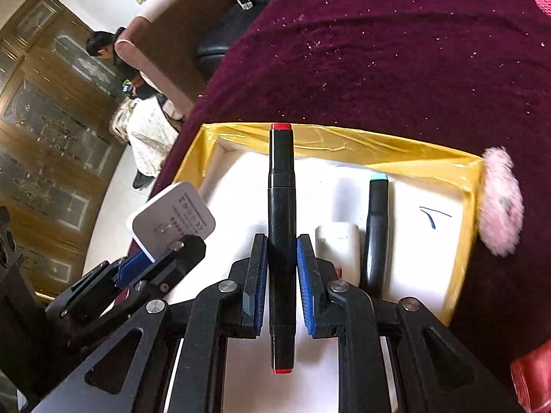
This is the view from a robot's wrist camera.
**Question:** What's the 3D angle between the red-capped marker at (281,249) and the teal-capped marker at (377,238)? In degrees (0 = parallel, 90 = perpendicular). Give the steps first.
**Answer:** Ends: upper (280,124); lower (282,373)
Axis, lower to upper (right, down, forward): x=-0.01, y=-0.99, z=0.11
Other ends: upper (378,179); lower (372,296)
Other axis, lower to upper: x=0.15, y=-0.96, z=0.25
Result: 12 deg

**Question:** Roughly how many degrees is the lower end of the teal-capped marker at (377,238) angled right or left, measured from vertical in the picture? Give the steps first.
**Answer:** Ends: lower (372,296); upper (378,179)
Result: Left by 3 deg

